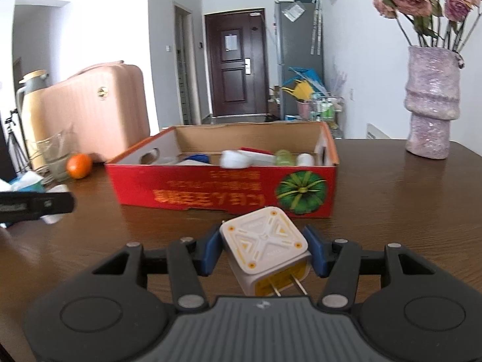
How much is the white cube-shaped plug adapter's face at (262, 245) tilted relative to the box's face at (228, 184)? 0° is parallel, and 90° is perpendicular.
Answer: 83°
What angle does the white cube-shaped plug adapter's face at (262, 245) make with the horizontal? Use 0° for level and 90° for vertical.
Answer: 12°
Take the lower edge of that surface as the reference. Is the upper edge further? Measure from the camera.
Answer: yes
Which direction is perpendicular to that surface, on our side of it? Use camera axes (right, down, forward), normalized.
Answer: [-0.03, -0.79, -0.61]
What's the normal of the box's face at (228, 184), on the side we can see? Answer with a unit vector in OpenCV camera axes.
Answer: [-0.23, 0.50, -0.84]
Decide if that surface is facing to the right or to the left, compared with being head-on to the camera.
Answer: left
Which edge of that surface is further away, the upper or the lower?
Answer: lower
